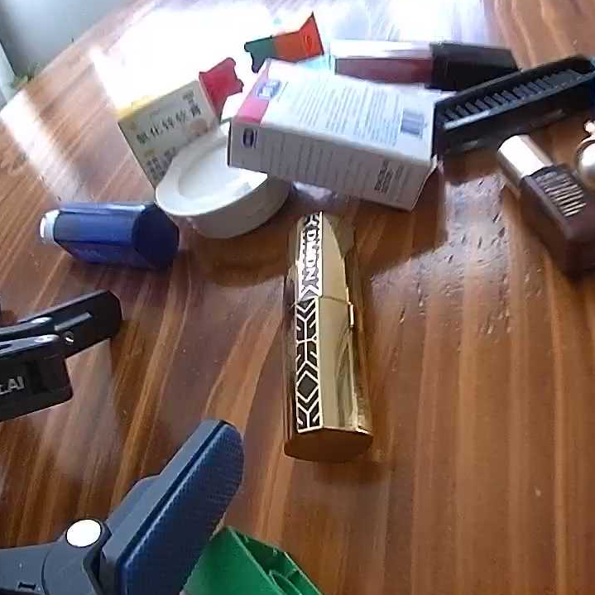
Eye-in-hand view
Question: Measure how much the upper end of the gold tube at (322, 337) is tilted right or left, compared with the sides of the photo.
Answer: Left by 1 degree.

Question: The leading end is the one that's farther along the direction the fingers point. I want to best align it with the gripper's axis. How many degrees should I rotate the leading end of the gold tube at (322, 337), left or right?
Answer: Turn it right by 12 degrees.

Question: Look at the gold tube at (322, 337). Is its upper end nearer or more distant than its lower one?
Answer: More distant.

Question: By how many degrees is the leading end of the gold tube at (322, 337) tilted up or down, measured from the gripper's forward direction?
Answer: Up by 34 degrees.

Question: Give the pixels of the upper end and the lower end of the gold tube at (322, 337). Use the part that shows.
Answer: (322, 213) and (327, 461)

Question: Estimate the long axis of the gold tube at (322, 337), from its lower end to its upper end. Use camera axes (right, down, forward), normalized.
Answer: x=0.03, y=-0.77, z=0.64

